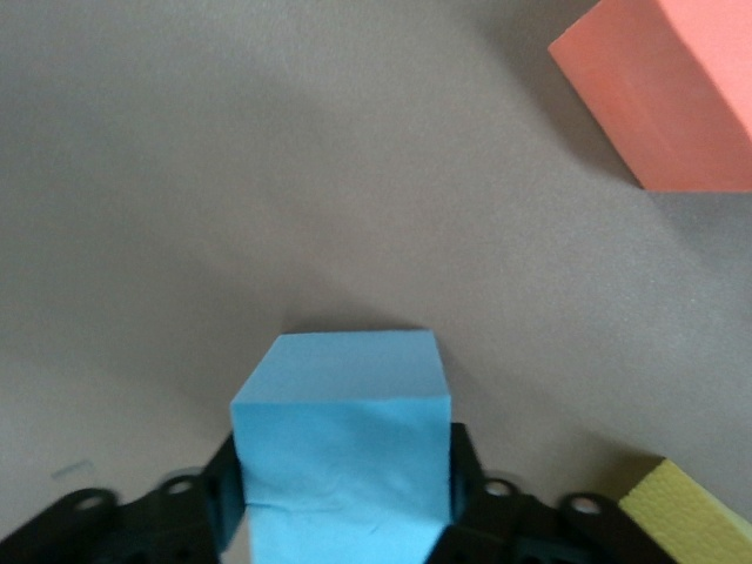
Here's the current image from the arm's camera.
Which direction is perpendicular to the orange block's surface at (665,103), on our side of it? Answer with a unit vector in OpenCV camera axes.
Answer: x=-0.77, y=0.62, z=0.15
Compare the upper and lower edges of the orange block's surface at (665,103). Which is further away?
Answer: lower
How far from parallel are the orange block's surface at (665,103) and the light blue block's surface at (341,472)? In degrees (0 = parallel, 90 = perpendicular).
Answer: 90 degrees
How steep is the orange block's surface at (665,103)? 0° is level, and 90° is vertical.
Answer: 89 degrees
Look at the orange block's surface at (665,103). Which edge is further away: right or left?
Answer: left
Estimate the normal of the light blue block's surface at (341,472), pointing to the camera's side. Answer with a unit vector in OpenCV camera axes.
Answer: x=-0.03, y=0.19, z=-0.98
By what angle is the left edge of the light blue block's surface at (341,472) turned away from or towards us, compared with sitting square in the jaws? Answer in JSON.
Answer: {"direction": "away", "degrees": 1}
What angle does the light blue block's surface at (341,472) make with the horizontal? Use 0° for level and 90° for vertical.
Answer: 1 degree
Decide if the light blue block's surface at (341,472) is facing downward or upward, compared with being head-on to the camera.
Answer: down
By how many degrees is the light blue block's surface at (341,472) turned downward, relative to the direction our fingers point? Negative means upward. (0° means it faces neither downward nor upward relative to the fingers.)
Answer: 7
